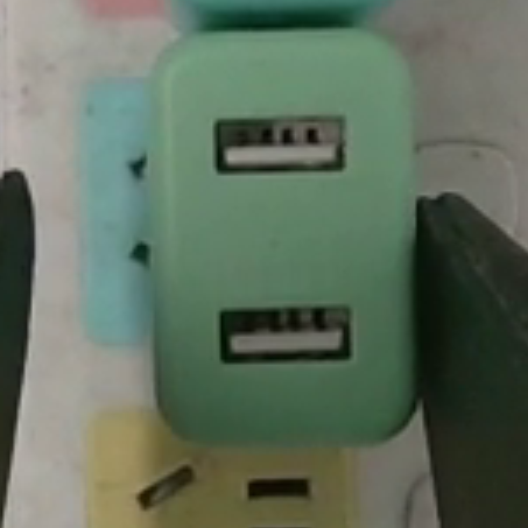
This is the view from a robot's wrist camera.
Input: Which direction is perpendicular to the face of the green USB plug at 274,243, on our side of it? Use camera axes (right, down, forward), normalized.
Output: [0.02, 0.11, -0.99]
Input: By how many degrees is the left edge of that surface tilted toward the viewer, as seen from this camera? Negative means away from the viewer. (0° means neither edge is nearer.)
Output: 2
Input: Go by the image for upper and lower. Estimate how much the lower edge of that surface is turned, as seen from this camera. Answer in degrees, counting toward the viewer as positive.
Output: -5
